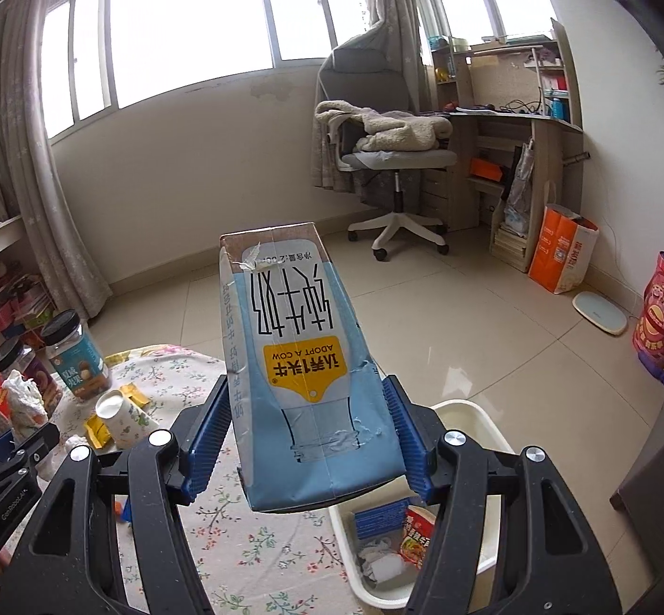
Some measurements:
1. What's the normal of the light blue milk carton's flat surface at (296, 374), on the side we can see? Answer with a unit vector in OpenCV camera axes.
[0.15, -0.56, -0.81]
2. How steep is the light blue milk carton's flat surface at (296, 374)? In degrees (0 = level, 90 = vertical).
27 degrees
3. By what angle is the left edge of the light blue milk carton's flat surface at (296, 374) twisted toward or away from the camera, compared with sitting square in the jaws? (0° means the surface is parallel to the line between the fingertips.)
5 degrees toward
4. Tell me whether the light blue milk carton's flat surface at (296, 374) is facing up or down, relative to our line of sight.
up
